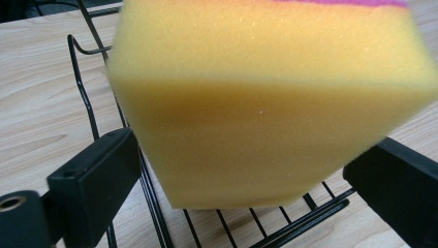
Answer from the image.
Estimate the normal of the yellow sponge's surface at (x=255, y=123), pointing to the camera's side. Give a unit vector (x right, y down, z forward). (0.03, 0.84, -0.54)
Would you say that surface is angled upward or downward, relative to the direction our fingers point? down
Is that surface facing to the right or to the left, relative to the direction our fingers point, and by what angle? 2 degrees right
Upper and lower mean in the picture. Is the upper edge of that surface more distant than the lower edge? no
